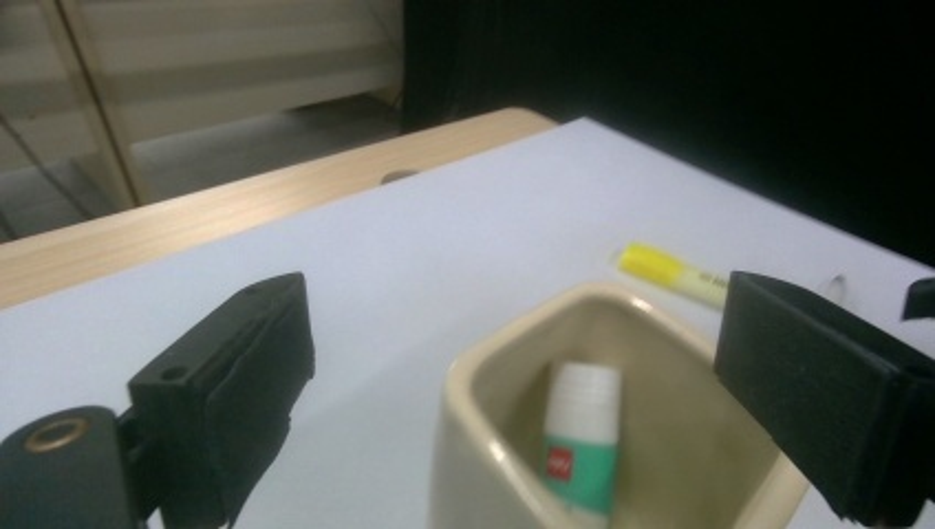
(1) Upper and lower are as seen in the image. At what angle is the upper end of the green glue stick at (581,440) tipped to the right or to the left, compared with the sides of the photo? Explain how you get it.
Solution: Ends: upper (580,363); lower (582,525)
Result: 1° left
